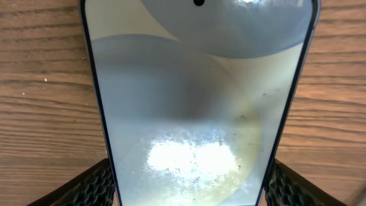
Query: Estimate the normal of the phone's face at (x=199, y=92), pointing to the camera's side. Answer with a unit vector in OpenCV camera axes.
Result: [-0.03, 0.41, -0.91]
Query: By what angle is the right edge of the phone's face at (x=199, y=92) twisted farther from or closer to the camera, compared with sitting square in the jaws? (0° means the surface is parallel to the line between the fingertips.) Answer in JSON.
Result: {"direction": "closer", "degrees": 1}
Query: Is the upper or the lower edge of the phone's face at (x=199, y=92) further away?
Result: The lower edge
